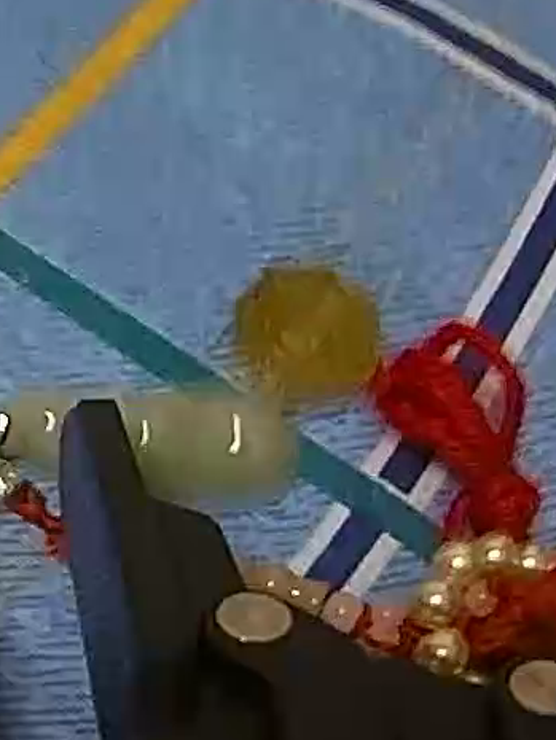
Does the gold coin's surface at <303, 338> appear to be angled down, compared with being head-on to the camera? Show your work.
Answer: Normal (right, down, forward): x=0.15, y=-0.35, z=-0.93
Result: No.
